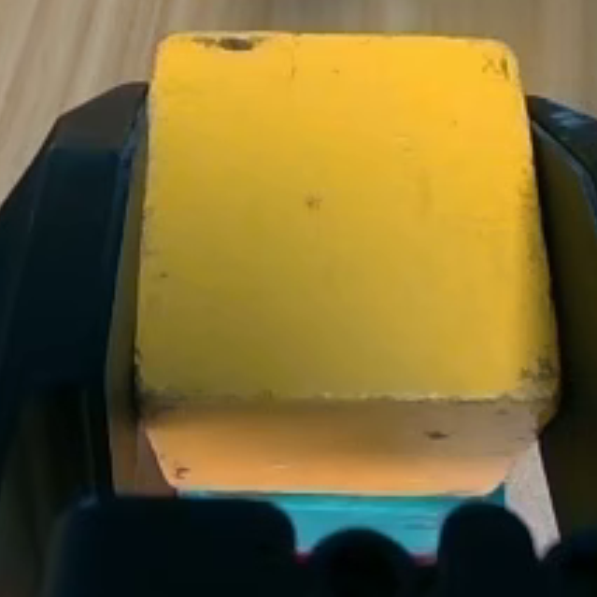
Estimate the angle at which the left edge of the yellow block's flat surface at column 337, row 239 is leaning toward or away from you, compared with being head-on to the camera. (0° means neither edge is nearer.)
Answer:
4 degrees toward.
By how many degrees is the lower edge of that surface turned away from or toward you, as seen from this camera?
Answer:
22 degrees toward.
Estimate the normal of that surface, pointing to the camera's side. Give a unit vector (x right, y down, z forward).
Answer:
[0.04, -0.32, -0.95]
